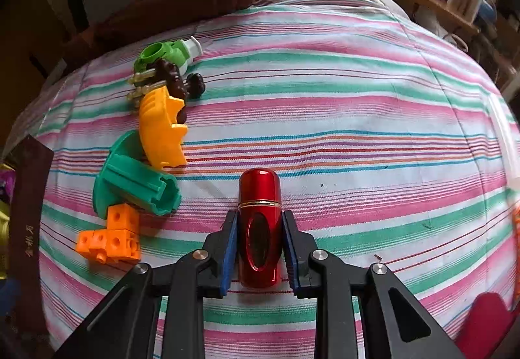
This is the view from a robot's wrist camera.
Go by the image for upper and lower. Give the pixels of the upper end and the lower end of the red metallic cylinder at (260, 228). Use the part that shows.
(263, 168) and (256, 287)
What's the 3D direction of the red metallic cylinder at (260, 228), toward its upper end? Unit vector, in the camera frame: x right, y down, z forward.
x=0.06, y=-0.96, z=0.28
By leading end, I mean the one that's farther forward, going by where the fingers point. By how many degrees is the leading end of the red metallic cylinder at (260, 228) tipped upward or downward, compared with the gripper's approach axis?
Upward by 54 deg.
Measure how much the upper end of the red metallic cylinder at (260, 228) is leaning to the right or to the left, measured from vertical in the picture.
To the right by 3 deg.
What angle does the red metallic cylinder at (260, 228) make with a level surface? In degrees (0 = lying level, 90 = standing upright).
1 deg.
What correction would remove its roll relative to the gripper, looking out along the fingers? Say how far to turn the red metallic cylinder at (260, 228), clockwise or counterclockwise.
Turn it counterclockwise by 4 deg.
